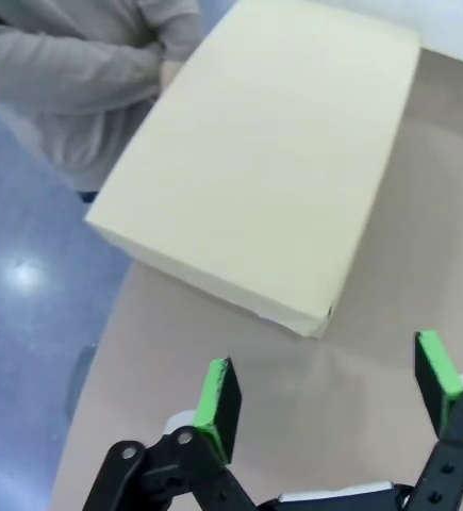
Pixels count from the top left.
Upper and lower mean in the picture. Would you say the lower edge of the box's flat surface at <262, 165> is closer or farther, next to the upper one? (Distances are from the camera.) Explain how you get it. Normal (right, down, forward): (-0.13, -0.31, -0.94)
Result: Closer.
